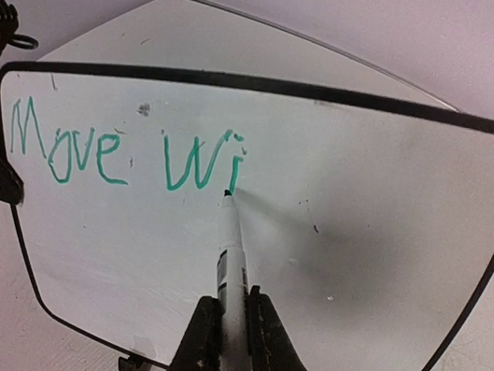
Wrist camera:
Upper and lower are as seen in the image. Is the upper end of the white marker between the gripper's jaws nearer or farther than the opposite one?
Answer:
farther
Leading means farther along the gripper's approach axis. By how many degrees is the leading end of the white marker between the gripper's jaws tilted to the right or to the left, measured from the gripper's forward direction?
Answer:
left by 1°
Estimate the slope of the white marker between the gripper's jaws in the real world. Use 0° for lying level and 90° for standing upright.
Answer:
22°
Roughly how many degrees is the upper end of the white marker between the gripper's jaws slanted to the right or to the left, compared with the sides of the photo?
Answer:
left by 2°
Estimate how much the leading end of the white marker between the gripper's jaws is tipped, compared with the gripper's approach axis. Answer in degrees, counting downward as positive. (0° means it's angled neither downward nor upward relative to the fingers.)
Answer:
1
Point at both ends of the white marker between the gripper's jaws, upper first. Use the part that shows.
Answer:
(230,190) and (235,370)
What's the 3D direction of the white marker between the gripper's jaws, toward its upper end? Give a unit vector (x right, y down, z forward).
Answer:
(-0.06, -0.53, 0.85)
